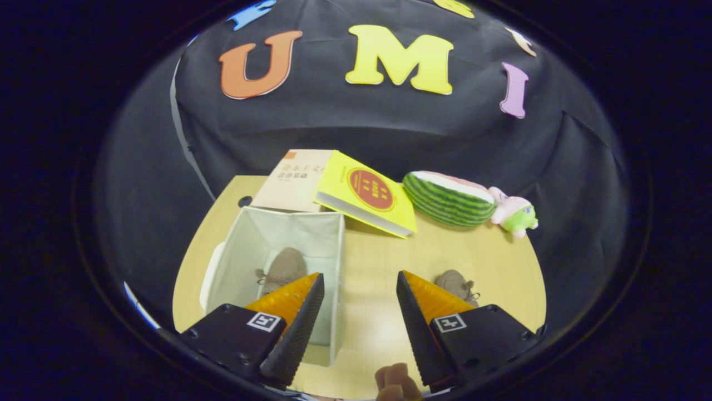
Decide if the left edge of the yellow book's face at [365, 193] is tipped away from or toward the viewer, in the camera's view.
toward the viewer
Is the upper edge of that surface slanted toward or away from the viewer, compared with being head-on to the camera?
away from the viewer
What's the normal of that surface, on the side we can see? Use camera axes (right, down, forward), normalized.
[0.55, -0.55, -0.63]
